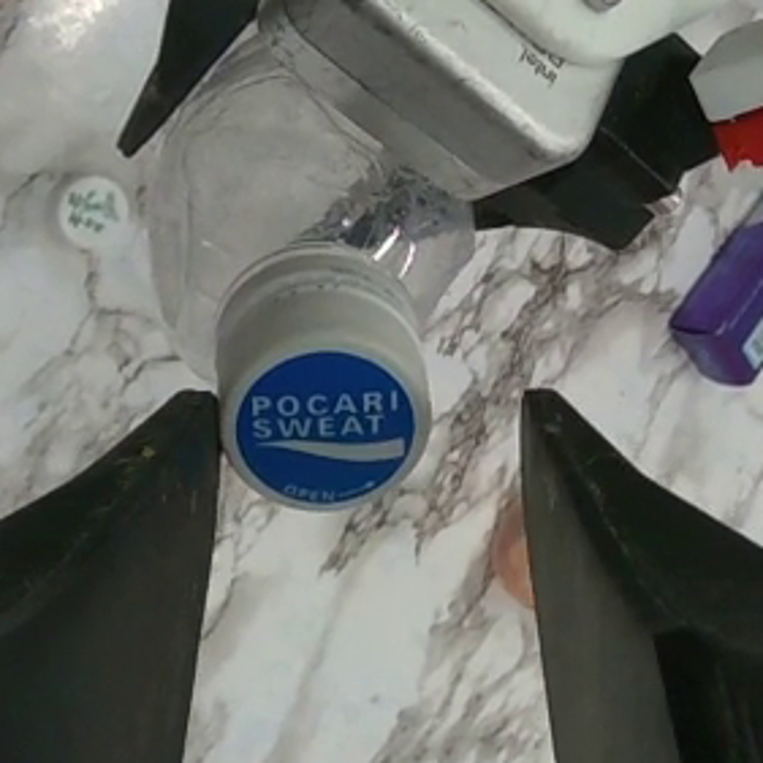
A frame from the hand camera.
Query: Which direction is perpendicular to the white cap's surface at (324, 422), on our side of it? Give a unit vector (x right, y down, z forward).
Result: x=0.07, y=0.50, z=-0.87
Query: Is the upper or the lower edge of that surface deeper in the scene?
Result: Lower
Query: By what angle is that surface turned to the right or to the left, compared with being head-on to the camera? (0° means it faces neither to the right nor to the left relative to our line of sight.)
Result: Right by 2 degrees
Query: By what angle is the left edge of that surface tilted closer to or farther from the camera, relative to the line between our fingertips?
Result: Closer by 5 degrees
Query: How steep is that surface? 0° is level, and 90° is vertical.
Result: 34 degrees
